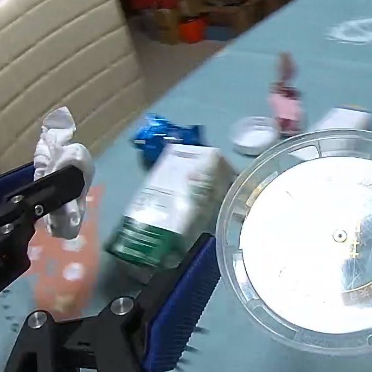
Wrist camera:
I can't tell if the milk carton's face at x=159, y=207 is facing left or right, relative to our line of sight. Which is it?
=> left
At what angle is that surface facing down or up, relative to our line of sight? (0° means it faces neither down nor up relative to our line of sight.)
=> 38 deg up
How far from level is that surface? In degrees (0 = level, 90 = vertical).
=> 4 deg
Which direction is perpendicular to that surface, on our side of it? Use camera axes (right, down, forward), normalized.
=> x=-0.29, y=-0.62, z=-0.73
